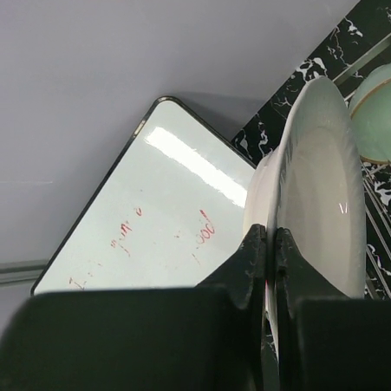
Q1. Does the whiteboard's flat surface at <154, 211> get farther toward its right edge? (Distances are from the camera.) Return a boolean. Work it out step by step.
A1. Normal (right, down, forward): x=-0.37, y=0.26, z=-0.89
Result: false

